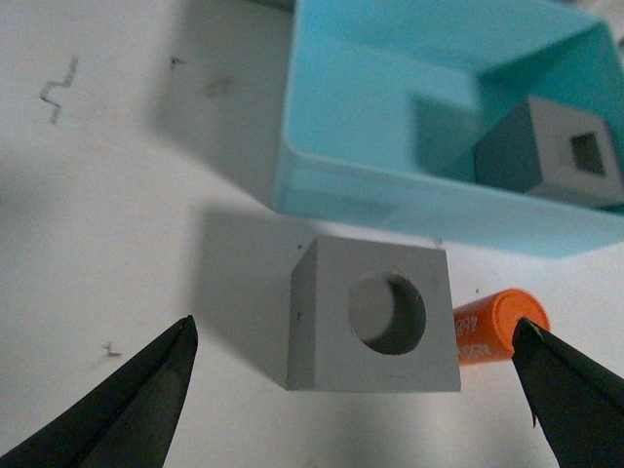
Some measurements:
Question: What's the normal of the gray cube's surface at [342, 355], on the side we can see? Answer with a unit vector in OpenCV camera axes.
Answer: x=0.24, y=-0.40, z=-0.88

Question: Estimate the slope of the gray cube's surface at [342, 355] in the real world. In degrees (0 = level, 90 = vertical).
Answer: 1 deg.

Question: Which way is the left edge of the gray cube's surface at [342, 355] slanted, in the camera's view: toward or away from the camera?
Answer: Toward.

